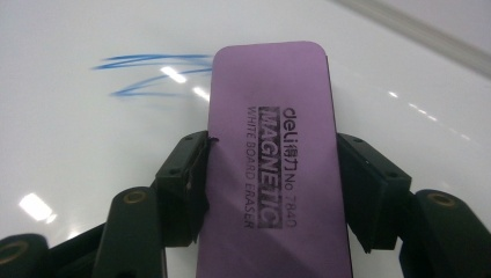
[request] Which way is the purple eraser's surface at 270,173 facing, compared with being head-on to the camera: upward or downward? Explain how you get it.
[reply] Normal (right, down, forward): x=-0.11, y=-0.30, z=-0.95
Result: up
